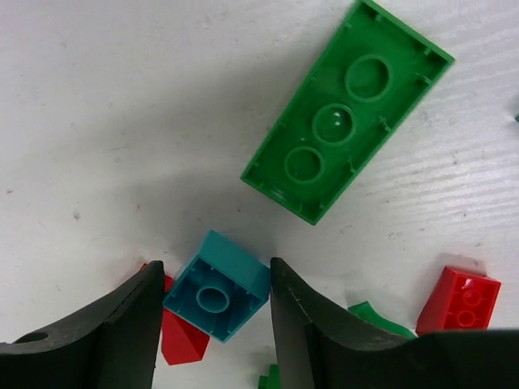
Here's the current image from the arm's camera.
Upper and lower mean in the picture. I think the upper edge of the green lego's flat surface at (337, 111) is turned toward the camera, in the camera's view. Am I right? Yep.
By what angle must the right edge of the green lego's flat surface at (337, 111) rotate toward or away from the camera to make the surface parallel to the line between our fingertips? Turn it 14 degrees away from the camera.
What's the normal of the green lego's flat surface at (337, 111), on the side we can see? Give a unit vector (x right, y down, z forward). [-0.17, 0.38, -0.91]
